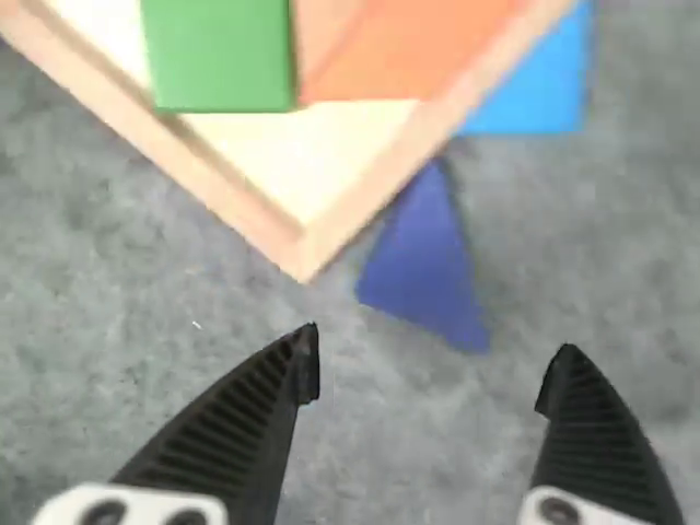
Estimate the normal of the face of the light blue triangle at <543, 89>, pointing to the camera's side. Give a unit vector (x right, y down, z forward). (0.03, 0.31, -0.95)
